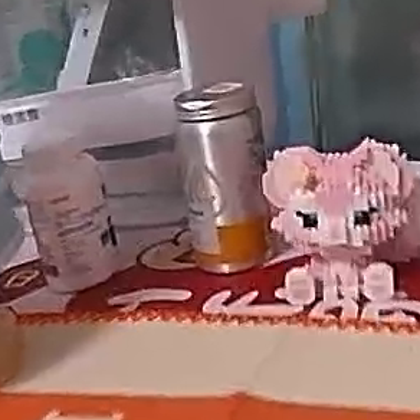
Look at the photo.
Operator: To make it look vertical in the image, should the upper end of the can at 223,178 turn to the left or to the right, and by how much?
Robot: Turn it right by 6 degrees
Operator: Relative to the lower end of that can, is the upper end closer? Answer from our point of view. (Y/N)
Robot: Y
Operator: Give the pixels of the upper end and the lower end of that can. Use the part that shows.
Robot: 214,83 and 233,272
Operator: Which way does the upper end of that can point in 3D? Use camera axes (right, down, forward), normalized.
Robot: x=-0.13, y=-0.94, z=-0.31
